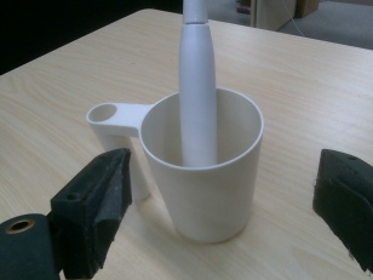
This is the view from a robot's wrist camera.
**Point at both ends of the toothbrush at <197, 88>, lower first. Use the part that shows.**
<199, 166> and <195, 0>

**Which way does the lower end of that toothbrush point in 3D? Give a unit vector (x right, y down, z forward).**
x=0.04, y=0.95, z=0.32

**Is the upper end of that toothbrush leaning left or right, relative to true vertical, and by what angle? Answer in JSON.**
{"direction": "right", "degrees": 6}

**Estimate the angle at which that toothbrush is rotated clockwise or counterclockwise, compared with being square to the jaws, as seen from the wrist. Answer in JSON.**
{"direction": "counterclockwise", "degrees": 2}

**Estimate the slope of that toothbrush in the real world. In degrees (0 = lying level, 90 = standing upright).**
63 degrees.

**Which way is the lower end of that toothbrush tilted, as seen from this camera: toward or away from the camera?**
Away.

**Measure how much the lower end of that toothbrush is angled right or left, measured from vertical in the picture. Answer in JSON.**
{"direction": "right", "degrees": 1}

